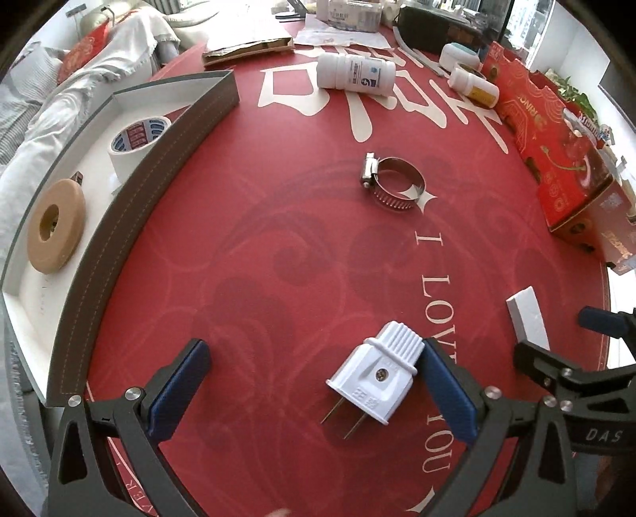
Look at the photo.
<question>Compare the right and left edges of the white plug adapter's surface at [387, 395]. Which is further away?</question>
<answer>Right.</answer>
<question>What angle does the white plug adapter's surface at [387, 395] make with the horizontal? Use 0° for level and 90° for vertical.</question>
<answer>5°.</answer>
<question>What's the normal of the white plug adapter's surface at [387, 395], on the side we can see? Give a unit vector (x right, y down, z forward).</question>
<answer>[0.11, -0.39, -0.91]</answer>
